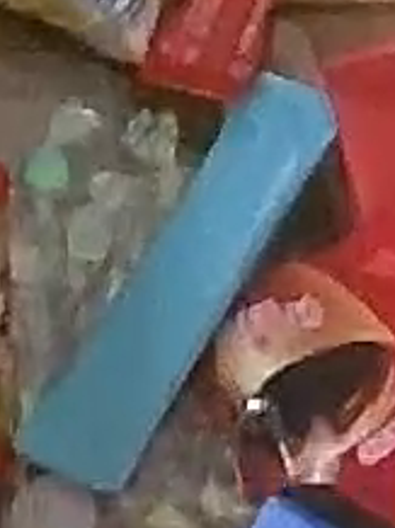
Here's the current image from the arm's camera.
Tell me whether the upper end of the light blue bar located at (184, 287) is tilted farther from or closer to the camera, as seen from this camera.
farther
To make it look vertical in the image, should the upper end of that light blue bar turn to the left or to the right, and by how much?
turn it 32 degrees left
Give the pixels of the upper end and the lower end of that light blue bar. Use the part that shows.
(308, 83) and (54, 487)
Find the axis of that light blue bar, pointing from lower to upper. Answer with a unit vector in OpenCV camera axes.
x=0.48, y=-0.75, z=0.45
